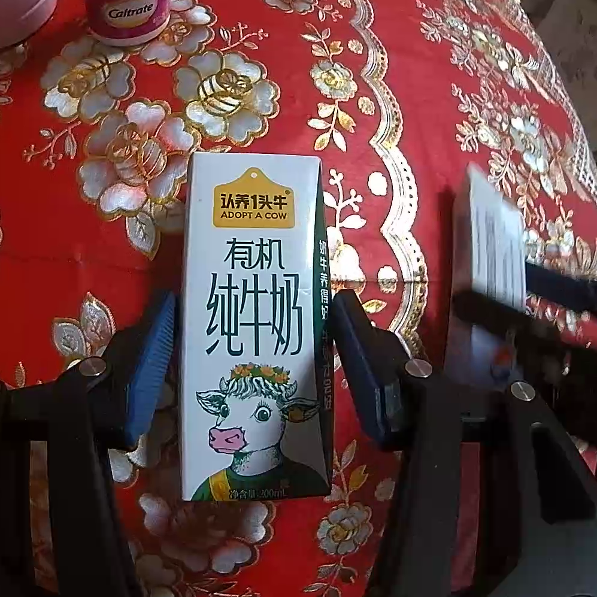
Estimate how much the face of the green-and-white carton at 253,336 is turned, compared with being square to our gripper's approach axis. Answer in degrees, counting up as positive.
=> 36
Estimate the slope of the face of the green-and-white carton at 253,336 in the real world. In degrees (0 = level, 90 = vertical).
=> 4°.
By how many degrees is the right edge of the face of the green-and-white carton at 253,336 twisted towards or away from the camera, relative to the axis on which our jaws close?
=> 6° away from the camera.
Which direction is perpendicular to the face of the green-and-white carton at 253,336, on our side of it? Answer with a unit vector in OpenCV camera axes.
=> (0.24, -0.12, -0.96)
